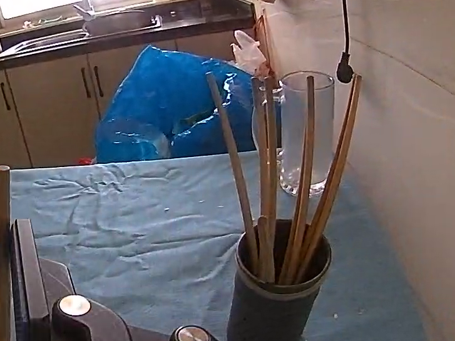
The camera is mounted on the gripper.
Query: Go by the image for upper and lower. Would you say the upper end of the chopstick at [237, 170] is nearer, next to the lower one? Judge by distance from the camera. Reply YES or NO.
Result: YES
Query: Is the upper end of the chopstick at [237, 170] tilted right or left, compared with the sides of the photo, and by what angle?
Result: left by 14 deg
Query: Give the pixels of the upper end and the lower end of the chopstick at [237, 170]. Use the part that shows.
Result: [208, 72] and [256, 270]
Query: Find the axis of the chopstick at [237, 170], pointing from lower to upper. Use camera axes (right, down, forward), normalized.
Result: [-0.26, -0.93, -0.27]
